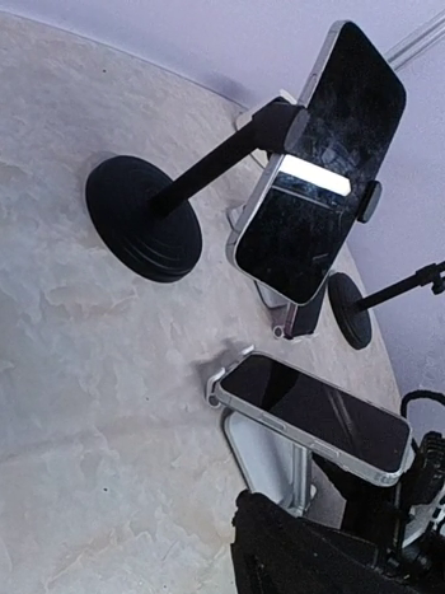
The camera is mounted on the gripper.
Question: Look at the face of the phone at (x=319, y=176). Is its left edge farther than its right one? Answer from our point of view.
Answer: No

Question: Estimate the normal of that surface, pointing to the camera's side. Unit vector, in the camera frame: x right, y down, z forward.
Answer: [0.52, 0.41, -0.75]

